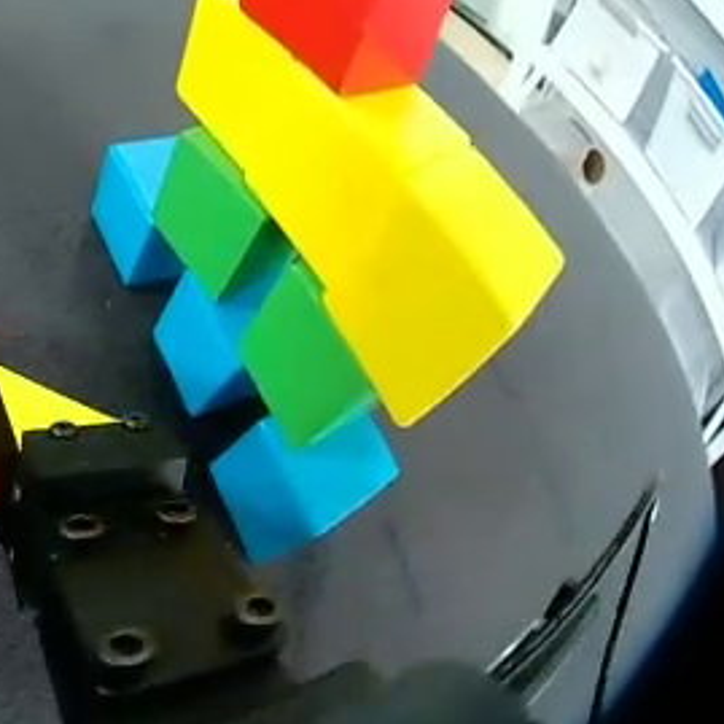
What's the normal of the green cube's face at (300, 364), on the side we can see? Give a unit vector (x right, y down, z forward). x=-0.58, y=0.35, z=-0.74
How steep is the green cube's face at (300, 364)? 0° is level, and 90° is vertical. 87 deg
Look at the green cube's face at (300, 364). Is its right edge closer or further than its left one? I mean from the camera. closer
